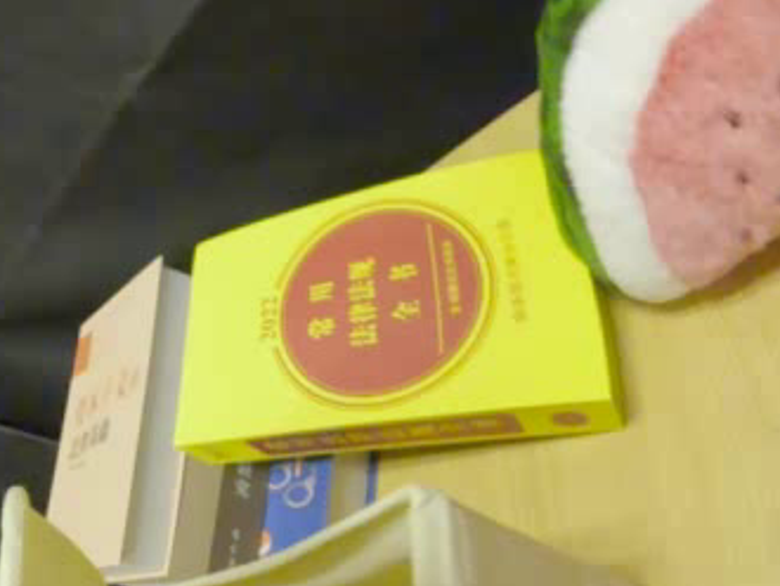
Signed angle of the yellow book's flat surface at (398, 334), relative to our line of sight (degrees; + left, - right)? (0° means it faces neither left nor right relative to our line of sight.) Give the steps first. Normal (right, down, forward): (-0.47, -0.46, -0.76)
Result: 30
